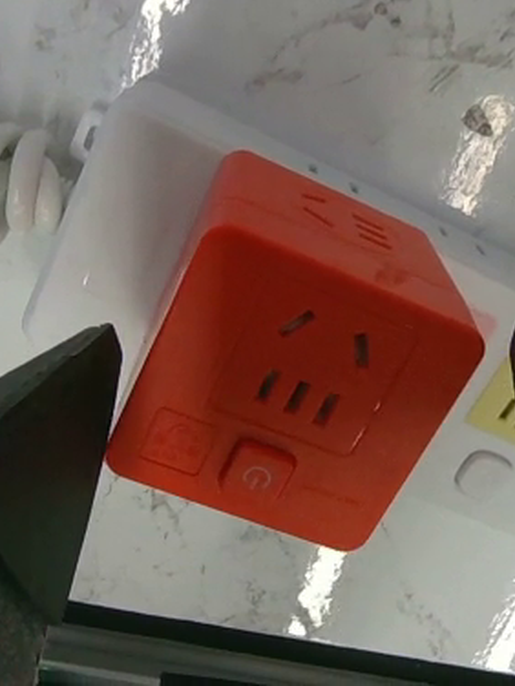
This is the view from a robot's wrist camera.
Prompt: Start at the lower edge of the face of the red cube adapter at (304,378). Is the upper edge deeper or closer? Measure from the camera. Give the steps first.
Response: Normal (right, down, forward): x=-0.01, y=0.46, z=-0.89
Result: closer

